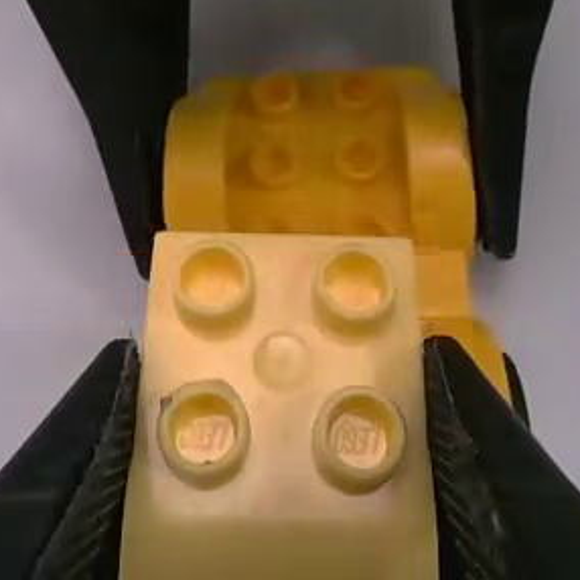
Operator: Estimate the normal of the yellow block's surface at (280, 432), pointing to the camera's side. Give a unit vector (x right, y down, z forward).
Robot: (-0.04, -0.36, -0.93)
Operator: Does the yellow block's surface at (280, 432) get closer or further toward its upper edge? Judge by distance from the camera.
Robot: further
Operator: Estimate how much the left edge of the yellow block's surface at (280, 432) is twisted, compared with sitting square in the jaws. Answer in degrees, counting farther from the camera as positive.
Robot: 4
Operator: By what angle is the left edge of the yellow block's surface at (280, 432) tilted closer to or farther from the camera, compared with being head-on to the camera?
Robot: 3 deg farther
